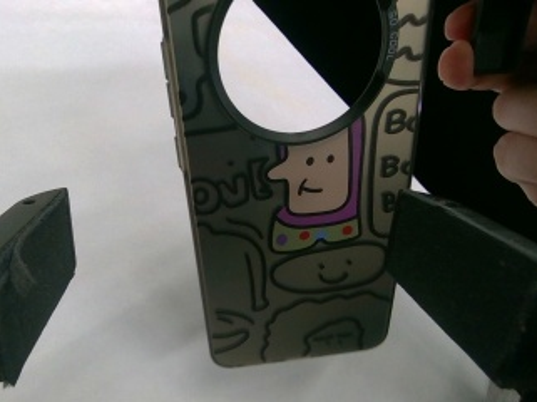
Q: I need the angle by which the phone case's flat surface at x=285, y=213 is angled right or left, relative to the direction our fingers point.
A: 2° right
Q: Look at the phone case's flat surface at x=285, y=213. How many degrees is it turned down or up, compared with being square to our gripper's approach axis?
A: 7° down
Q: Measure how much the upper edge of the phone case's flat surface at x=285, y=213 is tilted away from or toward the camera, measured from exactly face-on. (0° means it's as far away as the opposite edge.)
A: 27° toward
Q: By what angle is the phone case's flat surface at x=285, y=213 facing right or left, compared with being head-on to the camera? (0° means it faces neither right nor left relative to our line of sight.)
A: 17° right
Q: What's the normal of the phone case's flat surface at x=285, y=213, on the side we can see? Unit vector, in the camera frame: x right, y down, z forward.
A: (0.22, 0.41, -0.89)
